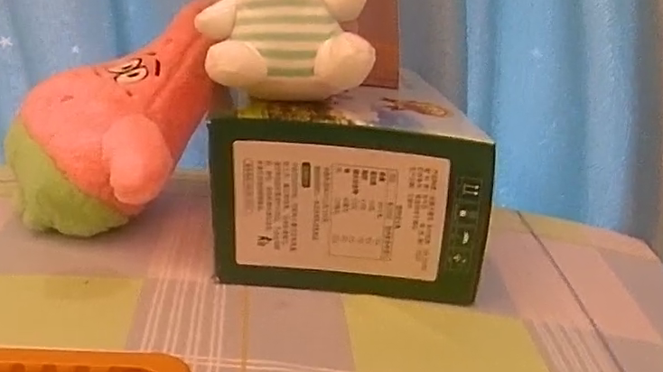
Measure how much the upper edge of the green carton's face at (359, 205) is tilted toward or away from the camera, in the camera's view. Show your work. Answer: Normal (right, down, forward): (0.09, 0.30, -0.95)
Result: toward by 19 deg
